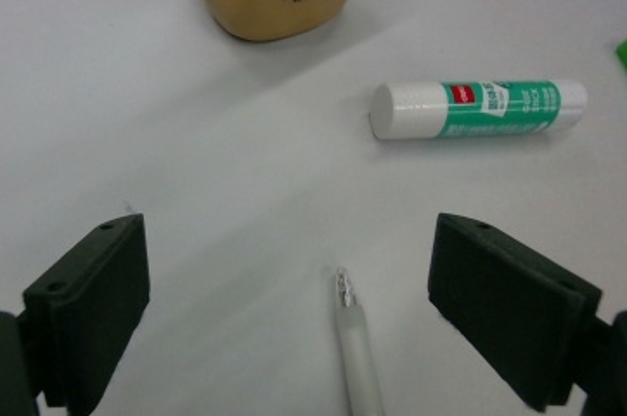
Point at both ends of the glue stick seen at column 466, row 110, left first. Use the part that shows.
column 371, row 112 and column 585, row 107
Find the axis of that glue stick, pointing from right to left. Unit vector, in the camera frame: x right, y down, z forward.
[-0.97, 0.05, -0.24]
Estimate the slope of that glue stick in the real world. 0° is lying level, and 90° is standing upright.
1 deg
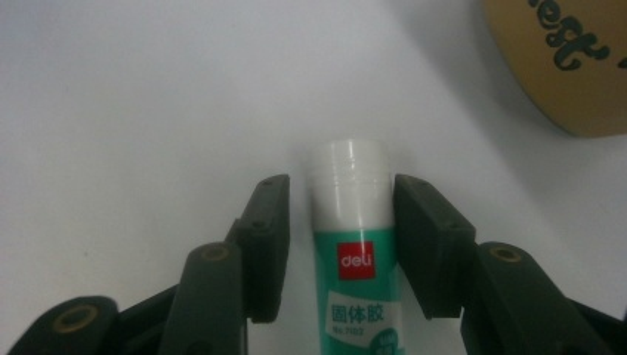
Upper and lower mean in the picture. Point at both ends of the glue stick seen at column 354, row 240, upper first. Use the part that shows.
column 347, row 139 and column 361, row 354
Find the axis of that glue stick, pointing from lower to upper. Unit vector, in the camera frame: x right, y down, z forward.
[-0.05, -0.99, 0.14]
